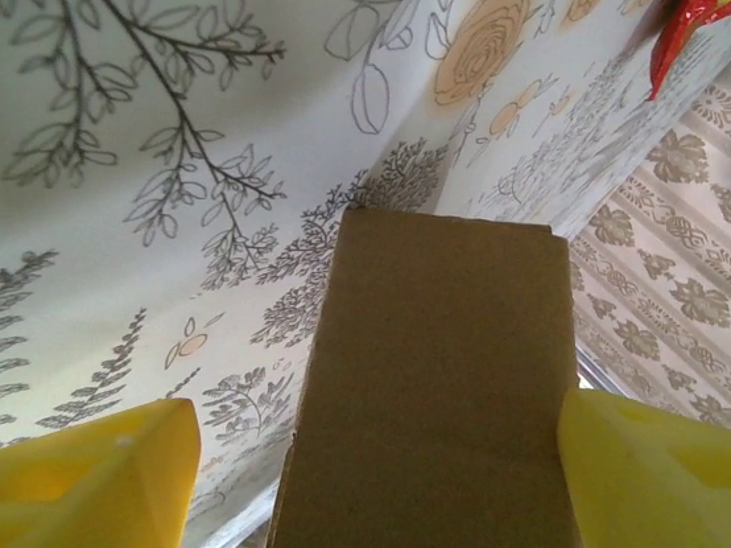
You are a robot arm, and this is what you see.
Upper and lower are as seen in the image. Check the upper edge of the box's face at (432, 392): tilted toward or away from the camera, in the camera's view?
Away
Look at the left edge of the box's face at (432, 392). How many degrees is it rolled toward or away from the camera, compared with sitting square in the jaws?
5 deg toward
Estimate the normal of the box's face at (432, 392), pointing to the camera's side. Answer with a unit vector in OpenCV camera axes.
(0.06, -0.44, -0.90)
